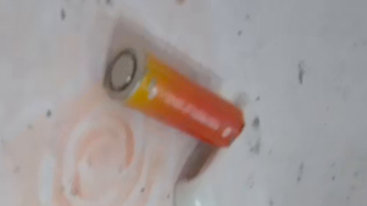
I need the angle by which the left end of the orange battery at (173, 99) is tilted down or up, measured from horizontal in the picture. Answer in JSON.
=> {"direction": "up", "degrees": 28}
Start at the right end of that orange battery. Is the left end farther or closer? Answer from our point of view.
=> closer
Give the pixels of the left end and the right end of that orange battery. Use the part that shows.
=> (108, 65) and (239, 134)
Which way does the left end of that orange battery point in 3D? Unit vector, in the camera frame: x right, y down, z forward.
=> x=-0.58, y=-0.30, z=-0.76
